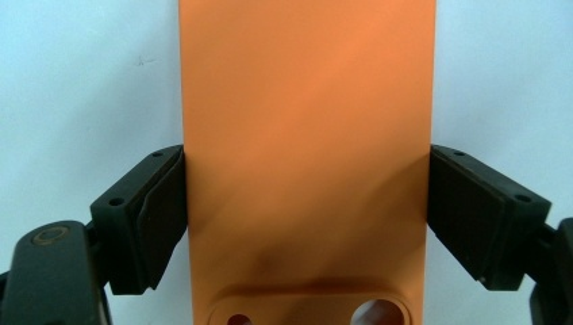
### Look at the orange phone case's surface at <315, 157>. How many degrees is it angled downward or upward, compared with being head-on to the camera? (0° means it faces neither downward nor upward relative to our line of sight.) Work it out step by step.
Normal (right, down, forward): (0.02, 0.11, -0.99)
Result: down by 6 degrees

